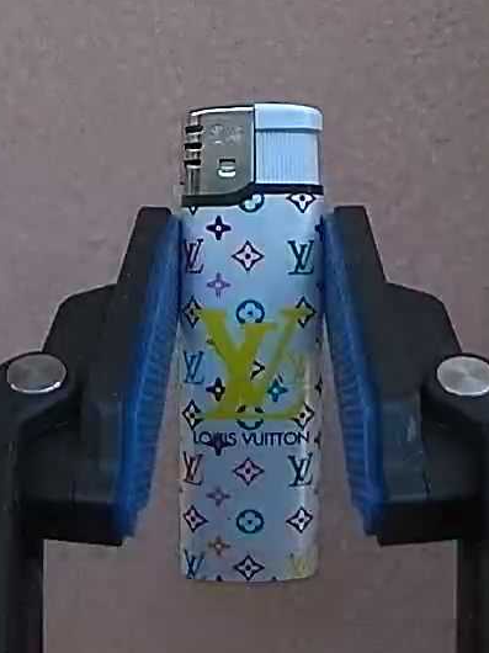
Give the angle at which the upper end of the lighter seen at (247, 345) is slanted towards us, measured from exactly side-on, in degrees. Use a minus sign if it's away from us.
7

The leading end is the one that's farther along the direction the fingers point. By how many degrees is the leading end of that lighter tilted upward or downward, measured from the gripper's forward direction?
58° up

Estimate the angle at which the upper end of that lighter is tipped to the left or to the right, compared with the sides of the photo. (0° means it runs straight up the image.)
2° left

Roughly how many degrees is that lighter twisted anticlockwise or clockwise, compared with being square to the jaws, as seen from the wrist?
2° anticlockwise

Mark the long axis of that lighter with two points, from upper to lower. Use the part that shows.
(240, 104) and (256, 583)

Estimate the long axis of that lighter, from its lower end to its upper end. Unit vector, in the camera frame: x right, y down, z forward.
(-0.03, -1.00, -0.09)

